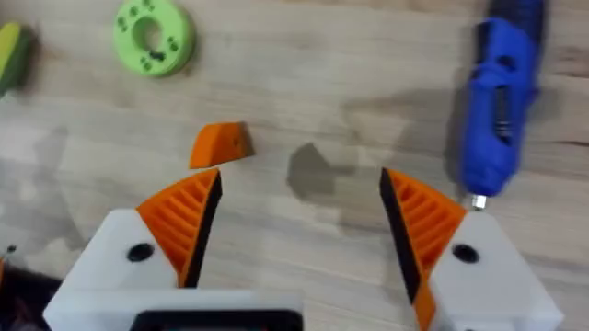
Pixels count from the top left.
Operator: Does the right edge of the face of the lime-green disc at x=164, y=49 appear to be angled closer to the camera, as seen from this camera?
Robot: yes
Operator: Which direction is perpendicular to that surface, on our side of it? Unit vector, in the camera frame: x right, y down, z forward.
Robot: x=-0.21, y=0.11, z=-0.97
